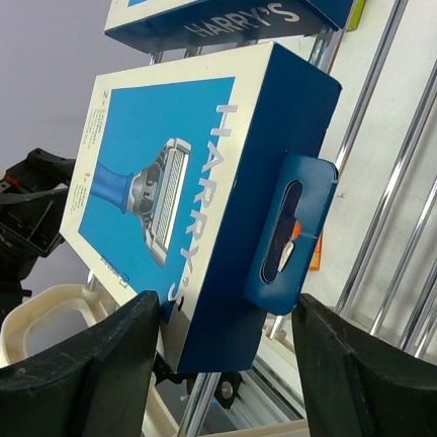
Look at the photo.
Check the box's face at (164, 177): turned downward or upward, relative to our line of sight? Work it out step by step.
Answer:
Normal (right, down, forward): (-0.80, -0.17, -0.57)
Result: up
